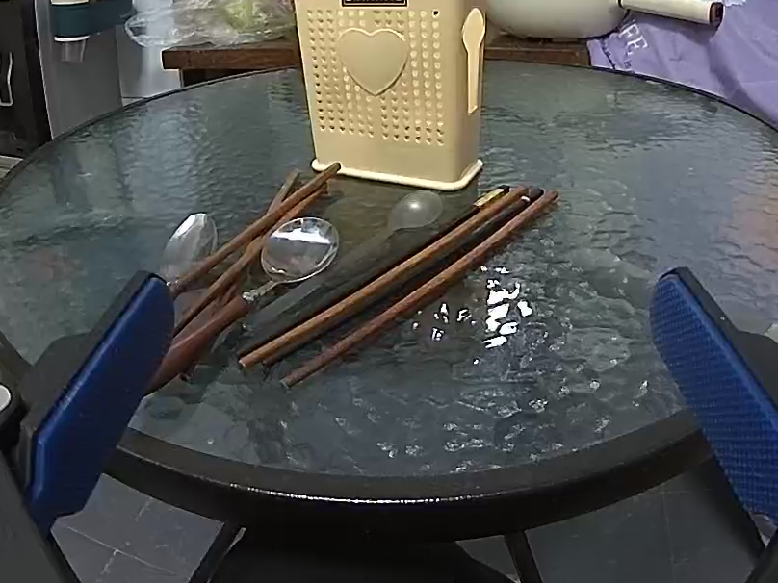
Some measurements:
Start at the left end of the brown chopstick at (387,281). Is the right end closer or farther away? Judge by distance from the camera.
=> Farther away
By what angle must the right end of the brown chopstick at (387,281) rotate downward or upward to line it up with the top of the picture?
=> Turn it downward by 33°
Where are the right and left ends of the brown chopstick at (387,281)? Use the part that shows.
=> (528,186) and (242,369)
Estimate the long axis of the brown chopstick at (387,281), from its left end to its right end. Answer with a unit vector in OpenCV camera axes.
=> x=0.67, y=-0.45, z=0.59
